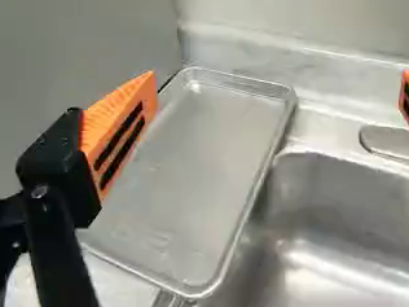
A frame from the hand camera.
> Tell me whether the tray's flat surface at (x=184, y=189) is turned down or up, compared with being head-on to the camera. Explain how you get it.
Normal (right, down, forward): [-0.16, -0.61, -0.77]
Result: up
